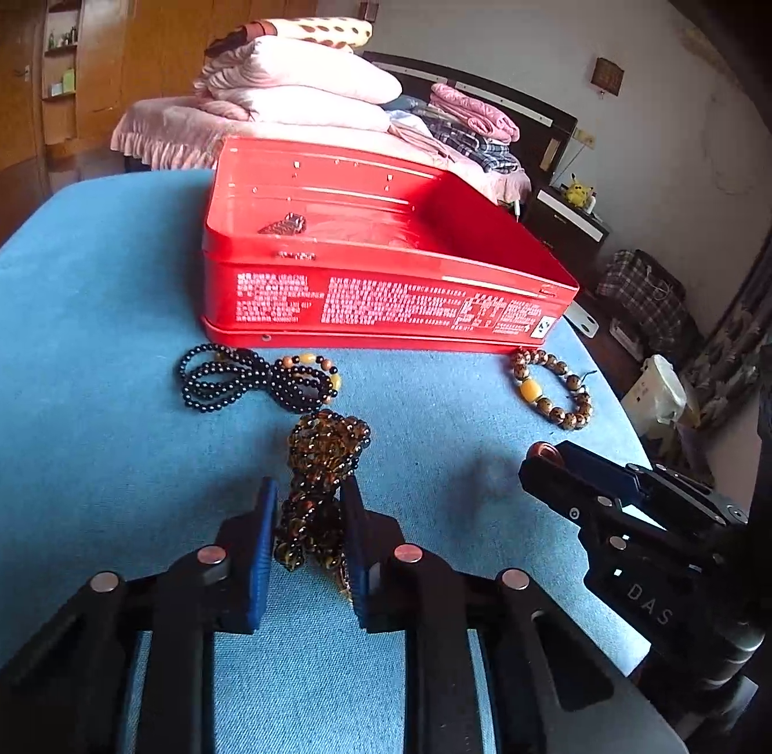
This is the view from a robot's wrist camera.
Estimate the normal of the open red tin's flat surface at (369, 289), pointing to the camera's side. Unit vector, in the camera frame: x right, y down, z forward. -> x=0.28, y=0.76, z=-0.59
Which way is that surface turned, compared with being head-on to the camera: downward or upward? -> down
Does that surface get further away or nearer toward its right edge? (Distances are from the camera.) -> further away
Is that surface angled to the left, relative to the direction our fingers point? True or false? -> false
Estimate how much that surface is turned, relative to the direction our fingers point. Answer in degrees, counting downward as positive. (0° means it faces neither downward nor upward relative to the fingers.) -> 38
